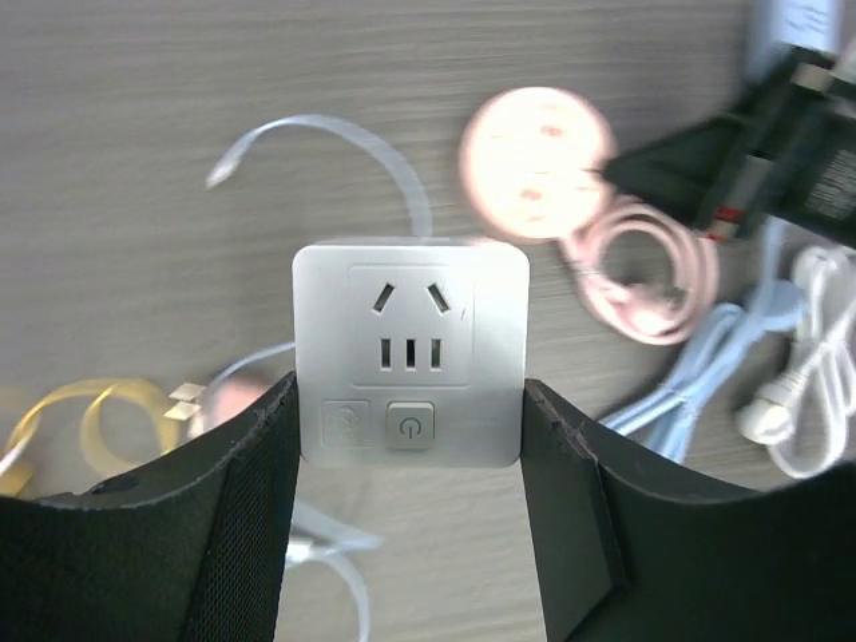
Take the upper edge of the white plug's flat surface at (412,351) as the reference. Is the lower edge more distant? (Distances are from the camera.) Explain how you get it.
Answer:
Normal (right, down, forward): [-0.08, 0.21, -0.97]
Result: yes
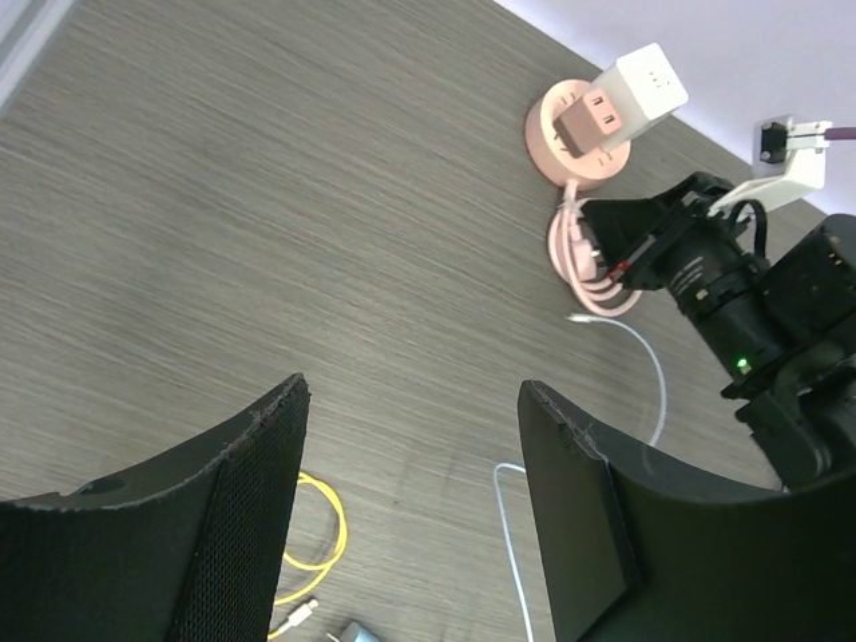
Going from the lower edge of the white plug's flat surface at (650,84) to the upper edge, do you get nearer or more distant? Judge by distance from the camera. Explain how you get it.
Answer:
Normal (right, down, forward): [0.27, -0.10, -0.96]
Result: more distant
